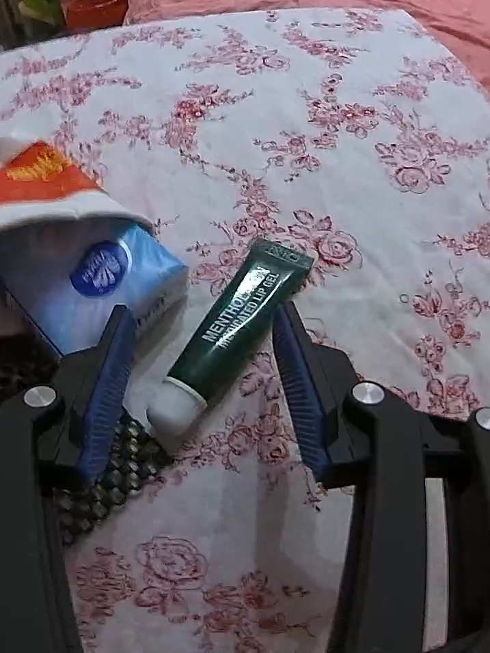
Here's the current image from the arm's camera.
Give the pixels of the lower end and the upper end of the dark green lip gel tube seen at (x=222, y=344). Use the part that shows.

(x=152, y=442) and (x=288, y=242)

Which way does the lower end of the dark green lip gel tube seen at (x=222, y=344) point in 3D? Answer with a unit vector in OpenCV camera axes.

x=-0.49, y=0.77, z=-0.41

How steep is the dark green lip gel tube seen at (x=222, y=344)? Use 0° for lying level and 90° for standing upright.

3°

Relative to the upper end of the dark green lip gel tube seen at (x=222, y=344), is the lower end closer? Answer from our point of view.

yes

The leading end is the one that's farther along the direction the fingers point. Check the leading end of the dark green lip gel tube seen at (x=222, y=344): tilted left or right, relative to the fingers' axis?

right

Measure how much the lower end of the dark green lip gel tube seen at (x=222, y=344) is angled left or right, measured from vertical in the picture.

left by 34°

